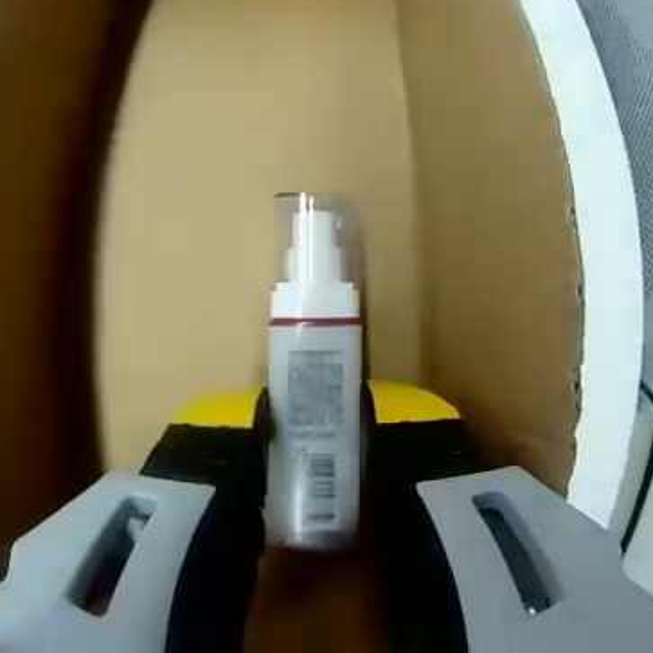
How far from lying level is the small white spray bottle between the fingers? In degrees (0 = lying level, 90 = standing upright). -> 12 deg
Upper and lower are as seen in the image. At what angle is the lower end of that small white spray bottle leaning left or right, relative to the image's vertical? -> 1 deg left
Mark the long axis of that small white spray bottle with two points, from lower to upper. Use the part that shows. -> [310, 549] and [318, 195]
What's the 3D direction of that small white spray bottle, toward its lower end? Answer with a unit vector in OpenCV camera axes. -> (-0.01, 0.99, -0.15)
